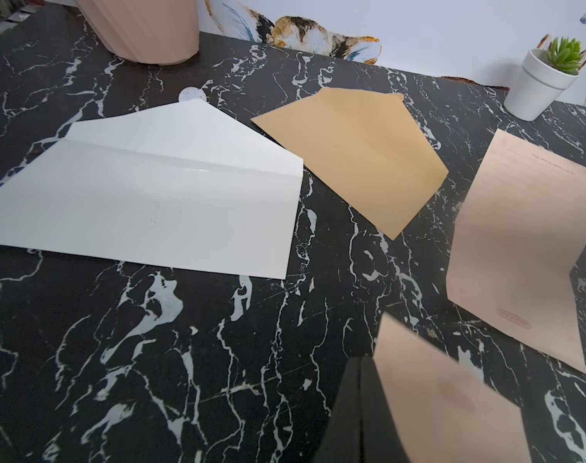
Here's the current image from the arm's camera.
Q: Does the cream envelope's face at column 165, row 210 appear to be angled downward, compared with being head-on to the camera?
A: no
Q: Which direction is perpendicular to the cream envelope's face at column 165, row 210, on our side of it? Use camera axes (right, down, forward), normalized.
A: (0.01, -0.53, -0.85)
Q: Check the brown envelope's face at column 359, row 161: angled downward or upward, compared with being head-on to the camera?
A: up
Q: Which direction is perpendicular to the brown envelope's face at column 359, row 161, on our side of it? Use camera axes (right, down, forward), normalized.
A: (-0.01, -0.54, -0.84)
